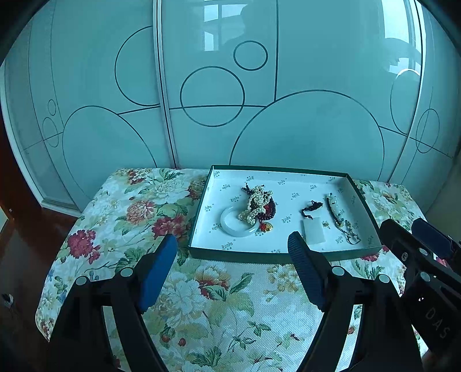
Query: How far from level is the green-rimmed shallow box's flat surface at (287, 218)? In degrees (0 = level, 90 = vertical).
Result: 0 degrees
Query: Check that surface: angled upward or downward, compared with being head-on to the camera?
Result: upward
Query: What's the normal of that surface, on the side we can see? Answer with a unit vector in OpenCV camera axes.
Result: x=-0.02, y=-0.77, z=-0.64
